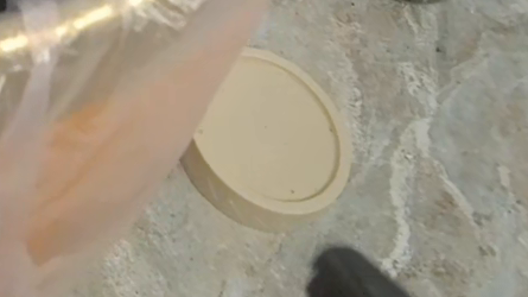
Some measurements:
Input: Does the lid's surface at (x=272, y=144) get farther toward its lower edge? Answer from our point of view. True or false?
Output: false
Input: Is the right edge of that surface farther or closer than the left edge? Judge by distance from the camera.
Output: farther
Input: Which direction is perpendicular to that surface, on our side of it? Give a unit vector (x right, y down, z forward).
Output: [0.39, -0.49, -0.78]
